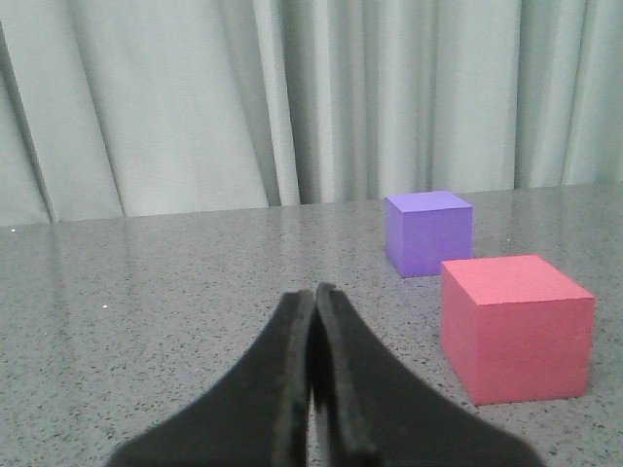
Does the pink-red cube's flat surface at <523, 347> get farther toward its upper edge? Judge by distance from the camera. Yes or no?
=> No.
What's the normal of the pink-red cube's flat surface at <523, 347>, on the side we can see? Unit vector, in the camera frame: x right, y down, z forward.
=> x=0.02, y=0.32, z=-0.95
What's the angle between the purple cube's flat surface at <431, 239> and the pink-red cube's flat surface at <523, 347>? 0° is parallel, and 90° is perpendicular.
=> 3°.
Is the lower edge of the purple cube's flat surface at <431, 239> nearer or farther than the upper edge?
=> Farther.
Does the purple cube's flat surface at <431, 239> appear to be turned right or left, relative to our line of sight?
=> Right.
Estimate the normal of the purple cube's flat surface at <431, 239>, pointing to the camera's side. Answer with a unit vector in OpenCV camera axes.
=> x=0.08, y=0.32, z=-0.94
